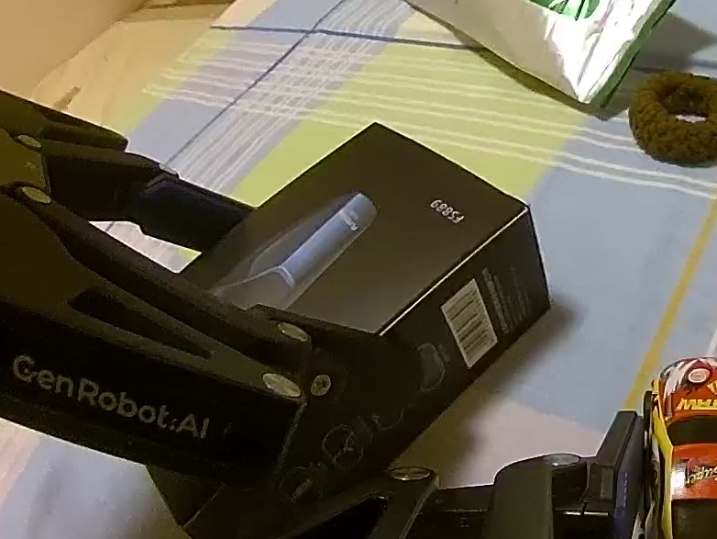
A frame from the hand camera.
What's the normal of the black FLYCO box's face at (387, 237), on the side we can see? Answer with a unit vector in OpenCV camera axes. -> [-0.33, -0.65, -0.69]
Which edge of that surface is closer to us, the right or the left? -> The right edge
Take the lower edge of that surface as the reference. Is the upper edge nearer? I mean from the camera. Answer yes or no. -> No
